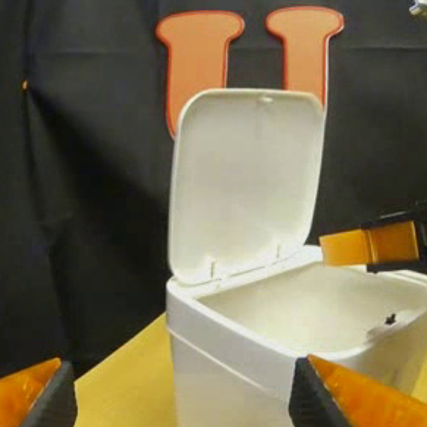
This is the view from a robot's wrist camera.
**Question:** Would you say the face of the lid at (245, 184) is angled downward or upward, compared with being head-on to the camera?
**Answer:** downward

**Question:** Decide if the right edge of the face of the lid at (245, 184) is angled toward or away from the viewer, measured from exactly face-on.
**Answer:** away from the viewer

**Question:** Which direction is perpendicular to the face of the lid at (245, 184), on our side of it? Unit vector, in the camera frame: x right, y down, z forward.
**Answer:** (0.63, 0.30, -0.72)

